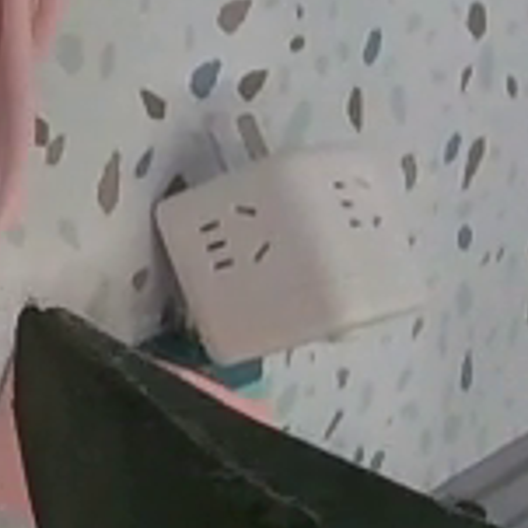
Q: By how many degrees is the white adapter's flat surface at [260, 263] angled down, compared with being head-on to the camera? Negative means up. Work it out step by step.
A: Normal (right, down, forward): x=-0.48, y=0.10, z=-0.87
Result: 7
